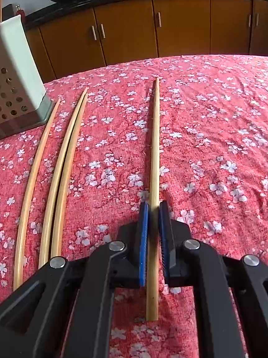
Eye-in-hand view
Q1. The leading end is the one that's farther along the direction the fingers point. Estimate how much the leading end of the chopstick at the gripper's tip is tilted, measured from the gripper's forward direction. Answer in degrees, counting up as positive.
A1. 34

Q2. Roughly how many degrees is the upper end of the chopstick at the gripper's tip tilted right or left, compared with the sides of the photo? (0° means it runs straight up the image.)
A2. Right by 1°.

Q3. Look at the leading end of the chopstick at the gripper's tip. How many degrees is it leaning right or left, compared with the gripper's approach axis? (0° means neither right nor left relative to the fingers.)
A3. Right by 1°.

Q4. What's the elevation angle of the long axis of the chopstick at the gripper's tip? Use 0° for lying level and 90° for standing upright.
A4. 1°.

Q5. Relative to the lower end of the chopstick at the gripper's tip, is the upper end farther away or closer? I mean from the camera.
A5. Farther away.

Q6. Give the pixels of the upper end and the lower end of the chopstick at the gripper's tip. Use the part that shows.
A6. (156, 77) and (151, 320)

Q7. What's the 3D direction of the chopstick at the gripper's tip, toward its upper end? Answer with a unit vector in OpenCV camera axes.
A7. x=0.08, y=-0.82, z=0.57

